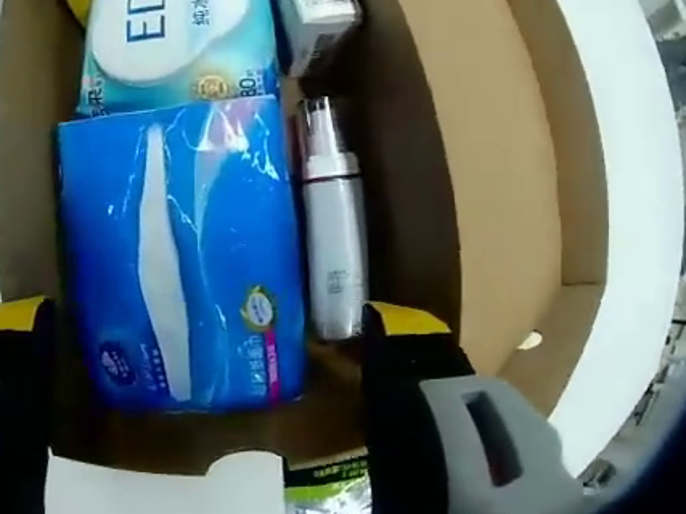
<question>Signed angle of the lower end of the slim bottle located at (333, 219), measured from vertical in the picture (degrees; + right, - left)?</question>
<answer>6</answer>
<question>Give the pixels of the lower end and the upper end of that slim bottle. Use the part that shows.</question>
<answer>(340, 339) and (315, 98)</answer>
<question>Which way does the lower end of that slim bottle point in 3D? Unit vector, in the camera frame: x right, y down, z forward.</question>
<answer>(0.10, 0.99, 0.11)</answer>
